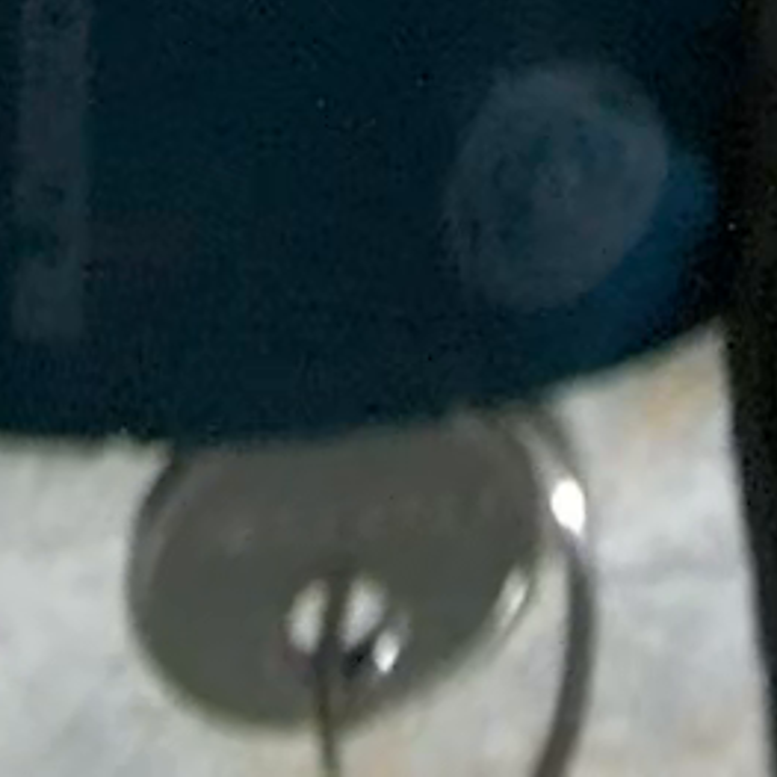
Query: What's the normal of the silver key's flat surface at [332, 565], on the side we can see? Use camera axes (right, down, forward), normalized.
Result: x=0.08, y=0.74, z=-0.67
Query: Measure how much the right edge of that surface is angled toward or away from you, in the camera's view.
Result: Away from me by 6 degrees.
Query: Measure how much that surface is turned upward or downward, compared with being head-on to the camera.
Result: Downward by 51 degrees.
